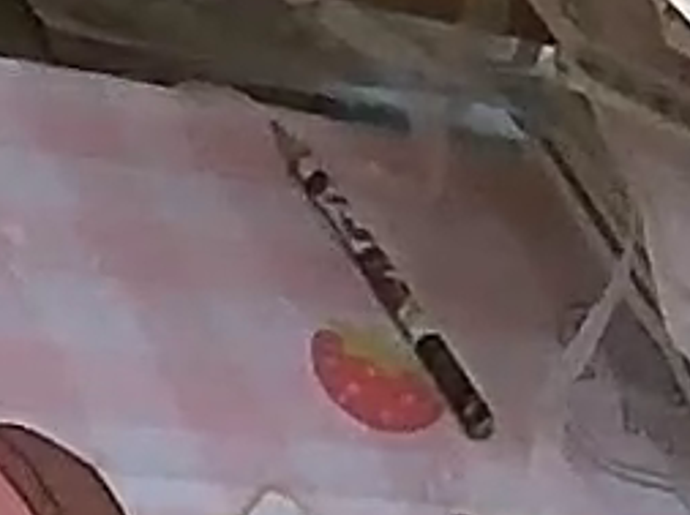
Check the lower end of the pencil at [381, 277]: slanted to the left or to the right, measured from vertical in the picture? to the right
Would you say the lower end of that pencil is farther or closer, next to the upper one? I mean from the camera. closer
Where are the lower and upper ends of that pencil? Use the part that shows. [488, 438] and [269, 120]
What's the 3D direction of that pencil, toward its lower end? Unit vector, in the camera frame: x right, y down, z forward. [0.46, 0.60, -0.65]
